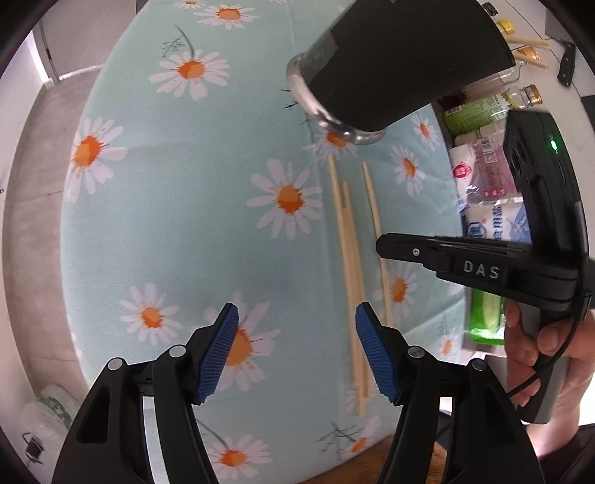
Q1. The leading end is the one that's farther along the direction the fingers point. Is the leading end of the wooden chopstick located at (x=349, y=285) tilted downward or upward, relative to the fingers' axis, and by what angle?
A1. Upward by 75°.

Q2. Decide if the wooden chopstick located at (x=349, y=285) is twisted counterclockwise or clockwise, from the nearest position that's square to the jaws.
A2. Counterclockwise.

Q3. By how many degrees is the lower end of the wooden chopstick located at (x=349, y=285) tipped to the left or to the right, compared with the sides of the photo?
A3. To the right by 6°.

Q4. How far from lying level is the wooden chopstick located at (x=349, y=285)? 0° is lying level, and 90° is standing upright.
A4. 0°.

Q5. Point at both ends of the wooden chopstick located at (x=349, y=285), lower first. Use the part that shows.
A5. (x=358, y=416) and (x=329, y=154)

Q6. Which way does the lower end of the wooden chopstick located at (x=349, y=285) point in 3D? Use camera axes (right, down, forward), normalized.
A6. [0.13, 0.99, -0.03]

